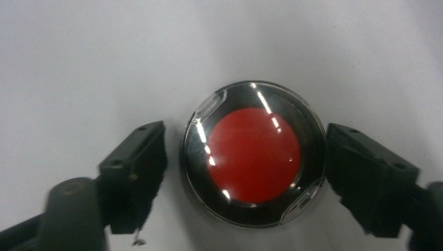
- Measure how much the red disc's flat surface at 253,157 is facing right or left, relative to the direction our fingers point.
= Left by 1 deg
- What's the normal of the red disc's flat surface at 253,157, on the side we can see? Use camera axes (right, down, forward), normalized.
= x=0.00, y=-0.05, z=-1.00
